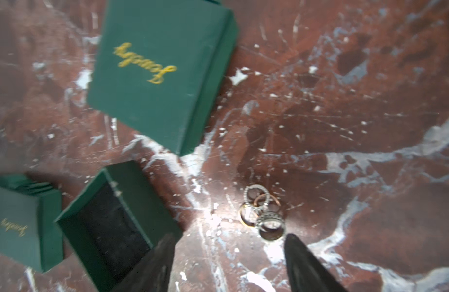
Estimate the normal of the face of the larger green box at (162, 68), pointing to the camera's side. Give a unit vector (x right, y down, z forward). [-0.27, 0.12, -0.96]
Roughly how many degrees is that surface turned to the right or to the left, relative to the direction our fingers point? 15° left
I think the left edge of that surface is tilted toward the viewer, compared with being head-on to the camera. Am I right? Nope
